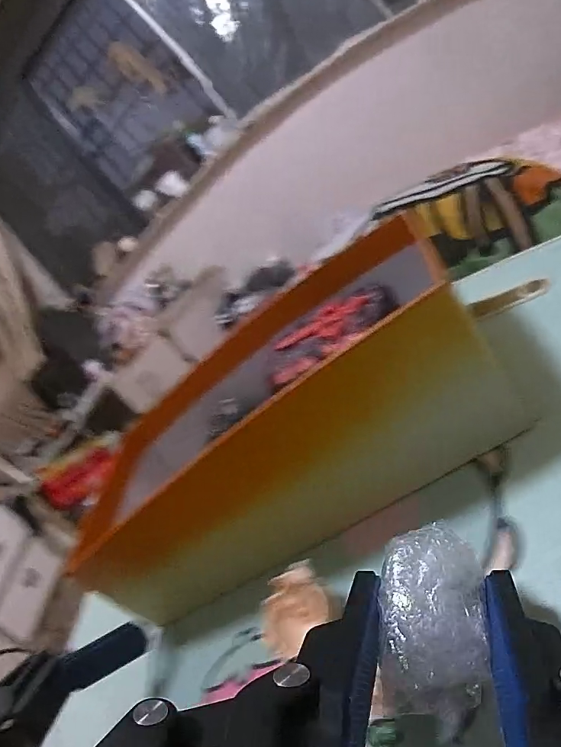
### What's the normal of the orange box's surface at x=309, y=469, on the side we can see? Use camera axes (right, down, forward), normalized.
(-0.08, 0.54, -0.84)

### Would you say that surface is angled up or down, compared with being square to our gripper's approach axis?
down

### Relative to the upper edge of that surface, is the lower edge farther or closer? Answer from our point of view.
farther

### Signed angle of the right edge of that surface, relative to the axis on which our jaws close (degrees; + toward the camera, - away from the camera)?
-10

